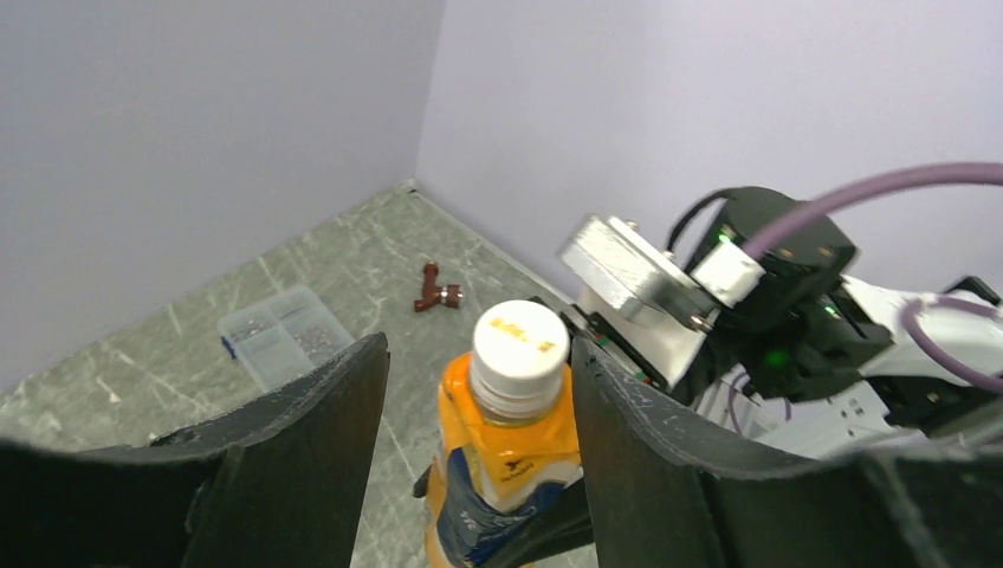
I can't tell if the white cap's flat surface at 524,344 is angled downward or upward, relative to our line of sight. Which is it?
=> up
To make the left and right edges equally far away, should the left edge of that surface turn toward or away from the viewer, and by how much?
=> turn it 6° away from the viewer
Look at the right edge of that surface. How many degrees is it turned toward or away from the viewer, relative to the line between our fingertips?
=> 3° away
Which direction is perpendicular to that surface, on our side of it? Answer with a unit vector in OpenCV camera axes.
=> x=0.05, y=-0.56, z=-0.83
